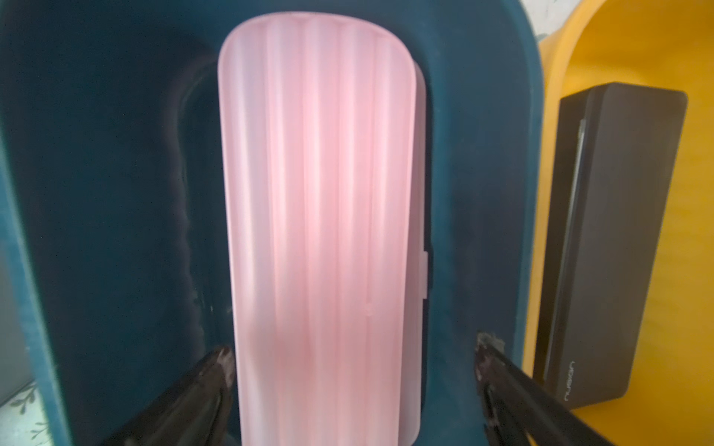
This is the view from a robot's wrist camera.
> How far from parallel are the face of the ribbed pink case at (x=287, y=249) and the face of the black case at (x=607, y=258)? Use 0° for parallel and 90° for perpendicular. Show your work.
Normal (right, down, forward): (0.18, 0.18, -0.97)
Other normal: (0.24, 0.18, -0.95)
Result: 4 degrees
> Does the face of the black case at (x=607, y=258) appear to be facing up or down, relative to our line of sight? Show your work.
Normal (right, down, forward): (0.24, 0.18, -0.95)
Result: Down
